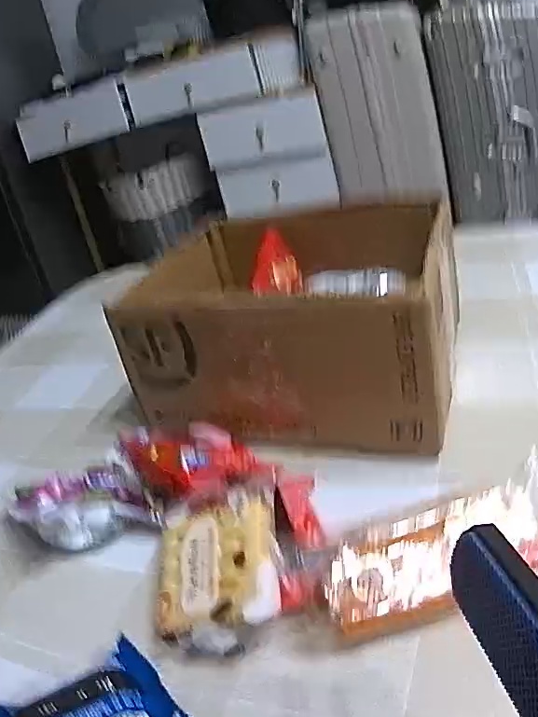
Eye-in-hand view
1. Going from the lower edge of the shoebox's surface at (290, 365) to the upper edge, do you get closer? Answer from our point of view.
Yes.
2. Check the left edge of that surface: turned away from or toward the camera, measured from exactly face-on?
Away from the camera.
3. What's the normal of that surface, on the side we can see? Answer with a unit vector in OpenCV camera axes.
(-0.39, 0.53, -0.75)
